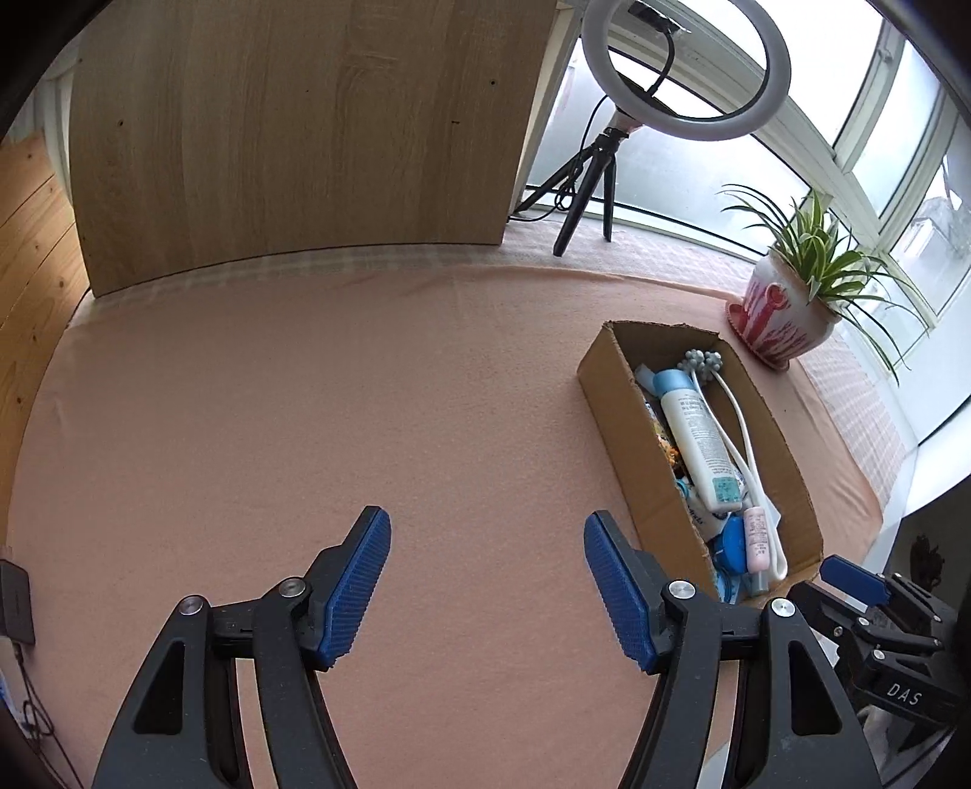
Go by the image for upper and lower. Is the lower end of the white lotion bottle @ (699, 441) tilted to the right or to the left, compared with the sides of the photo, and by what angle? 24° right
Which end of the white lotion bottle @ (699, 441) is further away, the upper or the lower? upper
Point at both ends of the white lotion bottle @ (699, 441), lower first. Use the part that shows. (728, 515) and (664, 369)
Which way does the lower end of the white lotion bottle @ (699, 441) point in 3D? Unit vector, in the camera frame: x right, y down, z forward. (0.04, 0.72, -0.70)
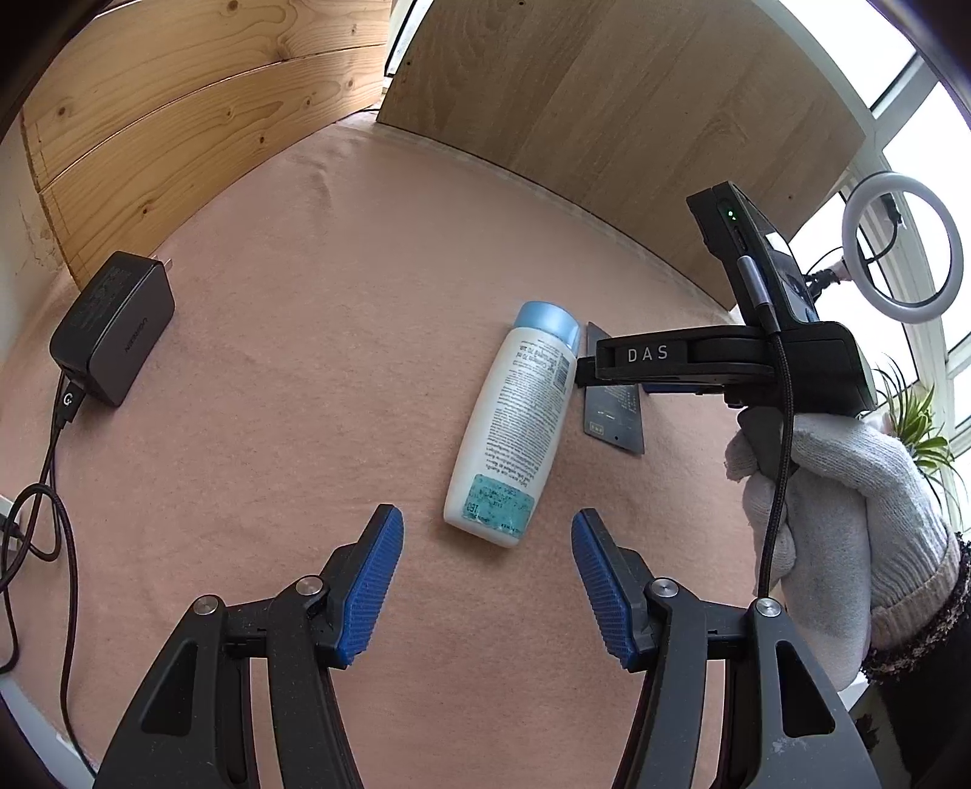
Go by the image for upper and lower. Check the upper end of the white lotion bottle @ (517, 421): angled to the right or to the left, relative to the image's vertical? right
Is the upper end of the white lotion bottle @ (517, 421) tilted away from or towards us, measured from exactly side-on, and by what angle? 34° away
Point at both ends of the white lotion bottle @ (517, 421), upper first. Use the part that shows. (555, 305) and (476, 537)
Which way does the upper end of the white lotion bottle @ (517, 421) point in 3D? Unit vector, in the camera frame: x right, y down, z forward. (0.32, -0.78, 0.53)
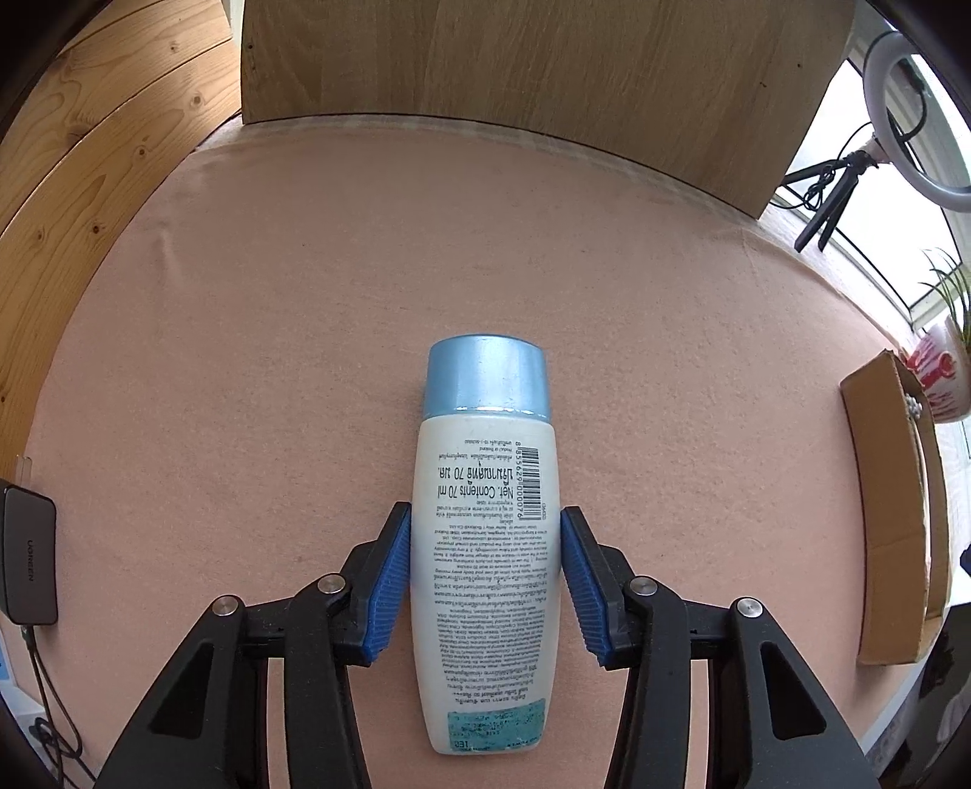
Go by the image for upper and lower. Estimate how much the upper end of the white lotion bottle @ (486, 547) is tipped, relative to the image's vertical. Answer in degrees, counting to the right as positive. -1
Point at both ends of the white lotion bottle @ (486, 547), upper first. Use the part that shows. (483, 335) and (489, 755)
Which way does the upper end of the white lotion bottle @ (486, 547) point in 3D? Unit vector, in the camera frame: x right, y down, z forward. (-0.01, -0.93, 0.37)
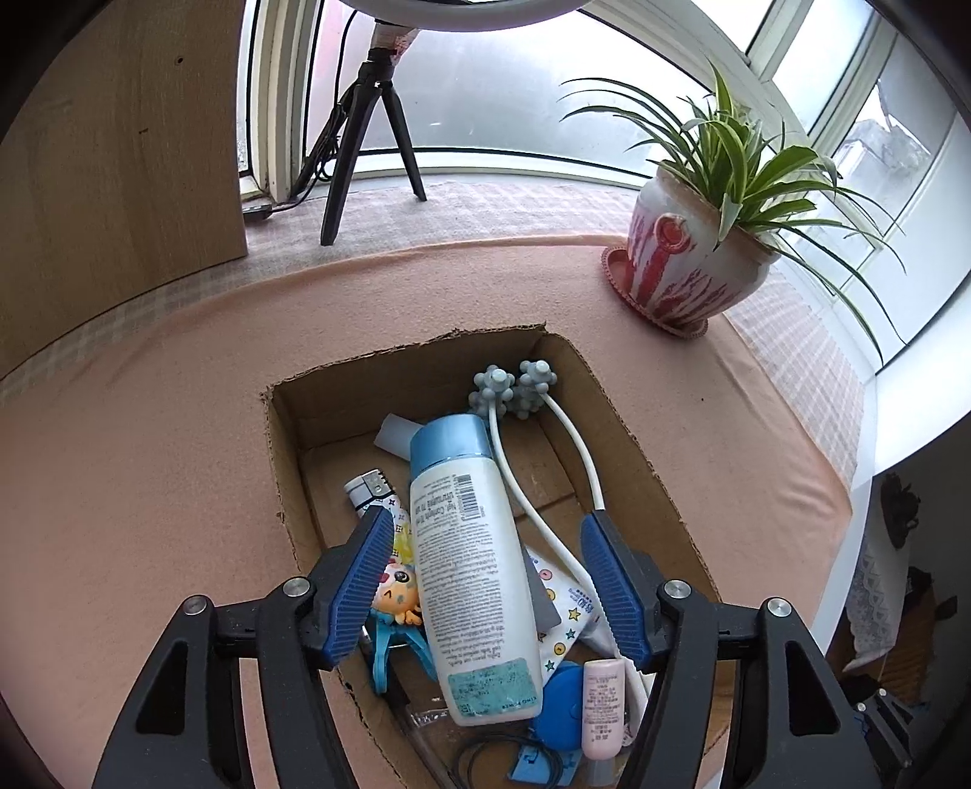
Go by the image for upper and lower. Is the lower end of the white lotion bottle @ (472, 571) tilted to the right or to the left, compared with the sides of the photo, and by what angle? 9° right
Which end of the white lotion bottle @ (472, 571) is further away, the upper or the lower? upper
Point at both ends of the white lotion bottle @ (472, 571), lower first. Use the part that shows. (499, 724) and (449, 415)
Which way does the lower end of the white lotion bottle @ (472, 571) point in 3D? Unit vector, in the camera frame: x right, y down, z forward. (0.16, 0.77, -0.61)
